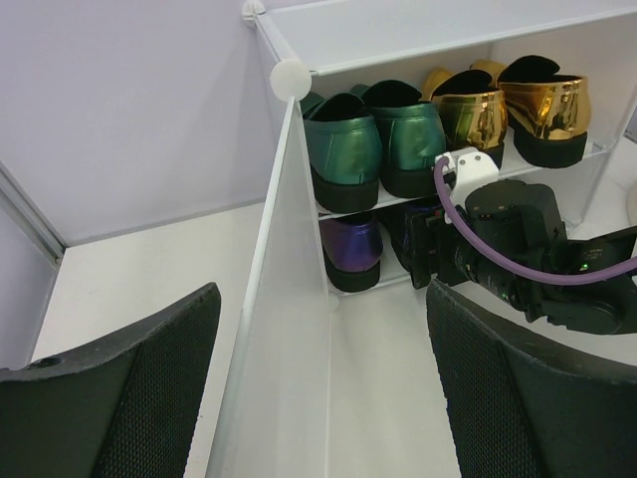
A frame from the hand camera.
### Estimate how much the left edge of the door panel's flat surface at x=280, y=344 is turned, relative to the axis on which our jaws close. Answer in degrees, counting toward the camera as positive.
85

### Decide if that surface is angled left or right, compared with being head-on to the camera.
right

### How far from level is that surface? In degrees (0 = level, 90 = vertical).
90 degrees

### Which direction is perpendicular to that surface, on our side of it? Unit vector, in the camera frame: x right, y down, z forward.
x=0.99, y=-0.06, z=-0.10

